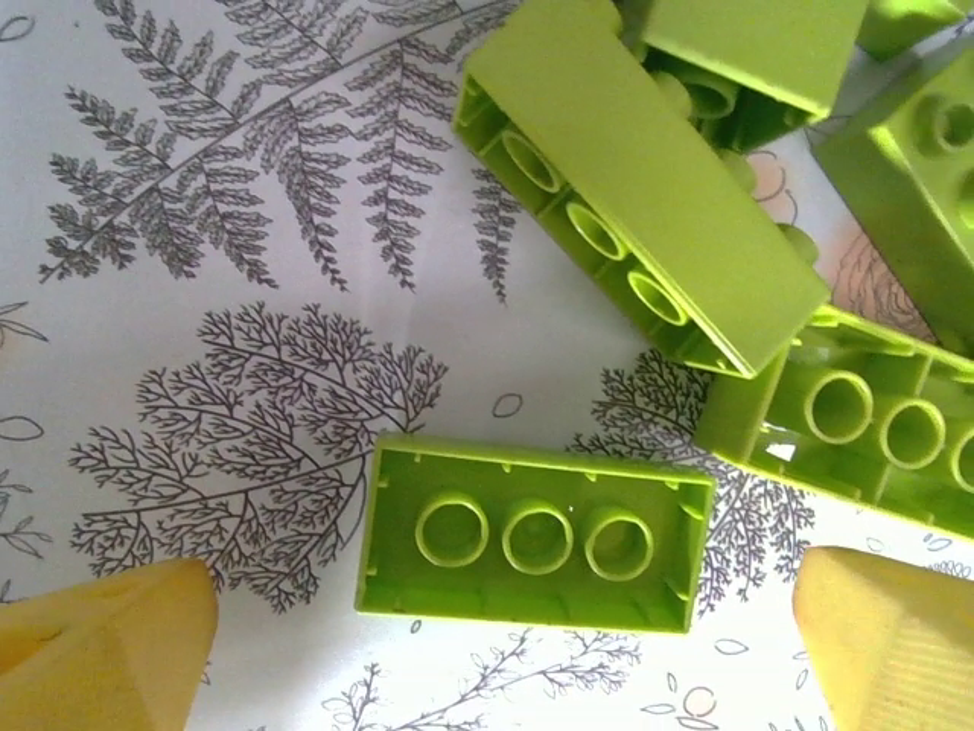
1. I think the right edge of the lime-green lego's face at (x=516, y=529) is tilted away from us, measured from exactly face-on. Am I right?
yes
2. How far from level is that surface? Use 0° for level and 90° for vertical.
2 degrees
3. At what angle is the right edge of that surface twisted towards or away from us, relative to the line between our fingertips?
8 degrees away from us
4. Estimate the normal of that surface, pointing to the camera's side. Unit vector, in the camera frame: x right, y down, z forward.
x=0.12, y=0.06, z=-0.99
